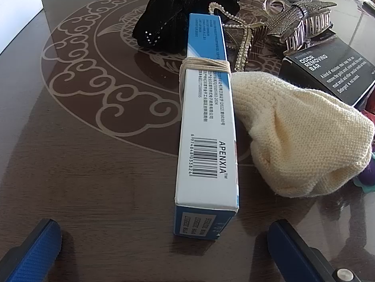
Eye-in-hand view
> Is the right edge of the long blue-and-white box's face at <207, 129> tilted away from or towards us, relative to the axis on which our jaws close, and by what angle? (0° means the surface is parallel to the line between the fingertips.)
2° towards us
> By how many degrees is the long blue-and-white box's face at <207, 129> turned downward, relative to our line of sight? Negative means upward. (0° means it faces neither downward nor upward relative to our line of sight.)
-39
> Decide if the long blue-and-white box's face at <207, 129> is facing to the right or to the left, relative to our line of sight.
to the right
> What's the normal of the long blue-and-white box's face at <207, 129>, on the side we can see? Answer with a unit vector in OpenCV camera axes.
x=0.07, y=-0.59, z=-0.81
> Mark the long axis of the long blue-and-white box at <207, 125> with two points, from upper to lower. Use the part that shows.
<201, 11> and <206, 240>
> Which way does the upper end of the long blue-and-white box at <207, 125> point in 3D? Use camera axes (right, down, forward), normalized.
x=0.04, y=-0.81, z=0.58
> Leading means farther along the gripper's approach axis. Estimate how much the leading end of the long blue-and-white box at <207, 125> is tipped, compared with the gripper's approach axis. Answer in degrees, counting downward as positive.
-42
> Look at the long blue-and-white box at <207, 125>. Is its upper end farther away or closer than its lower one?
farther away
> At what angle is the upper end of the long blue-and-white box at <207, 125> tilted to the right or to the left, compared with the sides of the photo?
1° to the left
